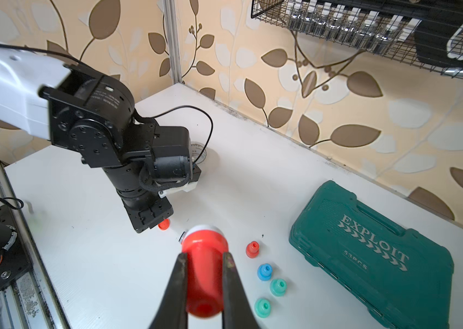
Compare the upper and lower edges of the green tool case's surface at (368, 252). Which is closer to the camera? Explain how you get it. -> Normal (right, down, forward): [0.10, -0.66, -0.75]
Result: the lower edge
